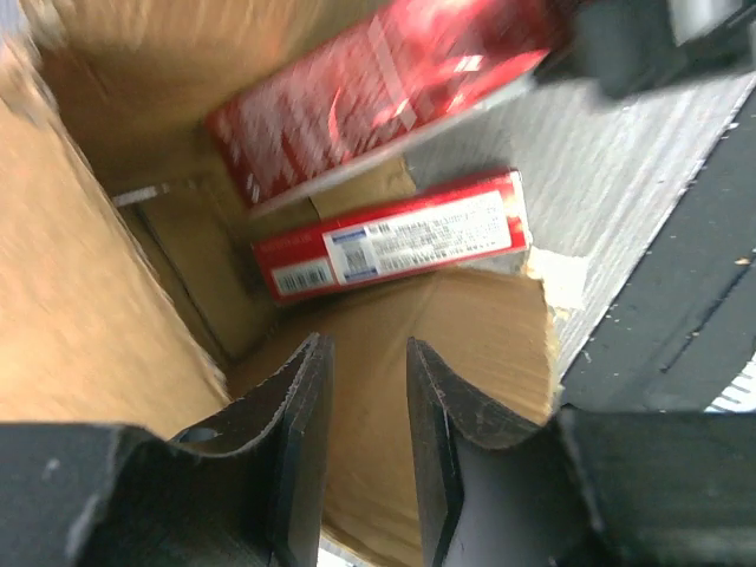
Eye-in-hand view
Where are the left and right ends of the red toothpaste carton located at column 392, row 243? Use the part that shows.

column 262, row 280 and column 526, row 205

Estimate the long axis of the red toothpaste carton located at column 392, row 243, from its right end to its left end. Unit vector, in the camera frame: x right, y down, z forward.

[-0.91, 0.23, 0.34]

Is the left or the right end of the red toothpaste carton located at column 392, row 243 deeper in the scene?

left

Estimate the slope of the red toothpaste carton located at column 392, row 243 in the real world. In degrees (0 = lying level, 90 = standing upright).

2 degrees

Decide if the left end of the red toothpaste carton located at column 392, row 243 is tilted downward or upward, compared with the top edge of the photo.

down

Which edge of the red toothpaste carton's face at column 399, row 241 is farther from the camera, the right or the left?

left

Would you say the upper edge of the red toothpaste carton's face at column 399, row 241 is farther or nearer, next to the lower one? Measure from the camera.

nearer

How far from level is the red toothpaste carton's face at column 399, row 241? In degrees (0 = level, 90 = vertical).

3 degrees

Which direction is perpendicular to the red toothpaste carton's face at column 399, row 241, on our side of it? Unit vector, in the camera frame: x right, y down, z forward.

[-0.23, 0.41, -0.88]

